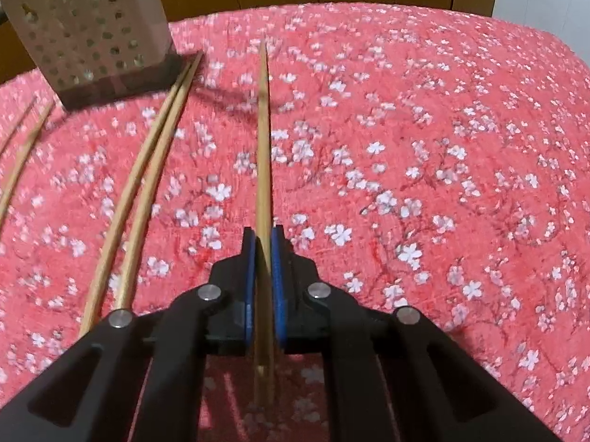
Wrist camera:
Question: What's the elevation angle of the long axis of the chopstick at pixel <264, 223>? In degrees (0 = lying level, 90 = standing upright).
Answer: 3°

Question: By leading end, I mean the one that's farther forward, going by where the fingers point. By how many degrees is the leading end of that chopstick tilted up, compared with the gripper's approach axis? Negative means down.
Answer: 33

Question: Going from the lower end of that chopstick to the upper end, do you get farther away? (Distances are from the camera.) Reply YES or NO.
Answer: YES

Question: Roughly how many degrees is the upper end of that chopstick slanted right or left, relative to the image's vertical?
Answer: 0°

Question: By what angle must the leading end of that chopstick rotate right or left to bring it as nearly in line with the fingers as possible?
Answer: 0°

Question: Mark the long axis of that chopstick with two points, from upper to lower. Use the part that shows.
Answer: <263, 39> and <264, 405>

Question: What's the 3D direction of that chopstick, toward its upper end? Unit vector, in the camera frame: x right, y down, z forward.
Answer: (-0.06, -0.86, 0.51)

